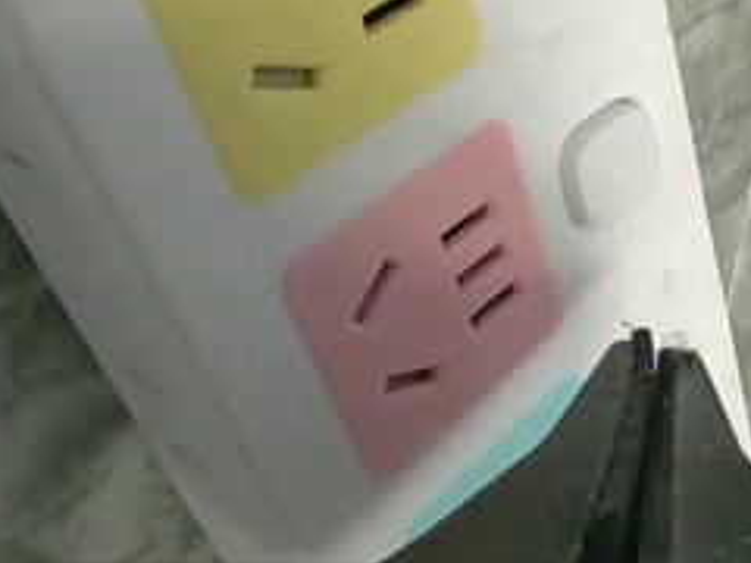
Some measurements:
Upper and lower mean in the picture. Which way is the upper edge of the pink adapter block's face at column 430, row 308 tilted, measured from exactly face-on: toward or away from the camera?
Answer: toward the camera
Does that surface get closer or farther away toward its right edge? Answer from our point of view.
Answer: farther away
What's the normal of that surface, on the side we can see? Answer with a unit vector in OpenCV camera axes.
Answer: [0.61, 0.30, -0.74]
